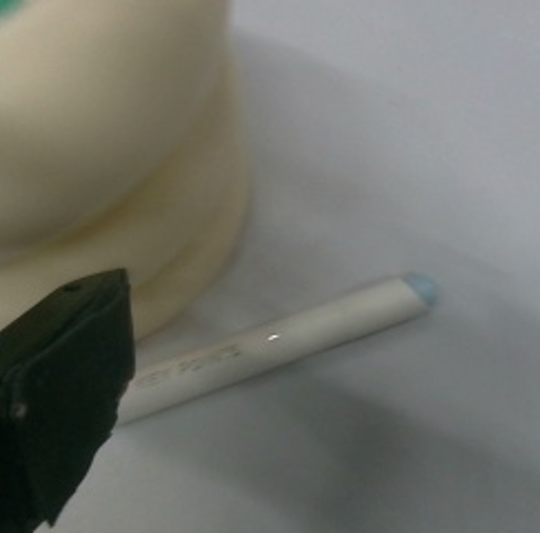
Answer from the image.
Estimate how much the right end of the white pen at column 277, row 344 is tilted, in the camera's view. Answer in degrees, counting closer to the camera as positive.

-5

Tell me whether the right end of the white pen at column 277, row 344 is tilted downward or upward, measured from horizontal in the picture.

upward

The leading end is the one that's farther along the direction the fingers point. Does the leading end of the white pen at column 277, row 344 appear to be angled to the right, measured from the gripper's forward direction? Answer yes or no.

yes

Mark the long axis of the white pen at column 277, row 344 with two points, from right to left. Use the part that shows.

column 435, row 284 and column 110, row 407

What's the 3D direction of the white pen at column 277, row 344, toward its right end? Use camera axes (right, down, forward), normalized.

[0.94, -0.33, 0.12]

